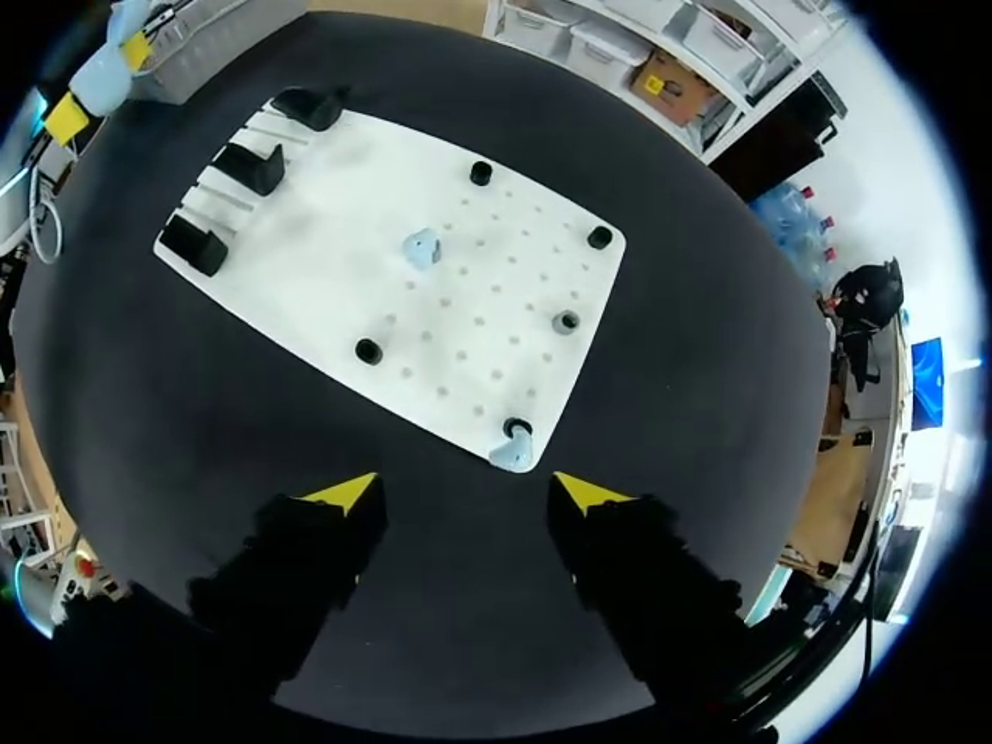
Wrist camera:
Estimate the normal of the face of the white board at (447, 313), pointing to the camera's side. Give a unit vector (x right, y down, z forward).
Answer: x=0.20, y=-0.09, z=-0.98
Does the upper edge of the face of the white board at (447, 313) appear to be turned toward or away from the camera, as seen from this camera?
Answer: away from the camera
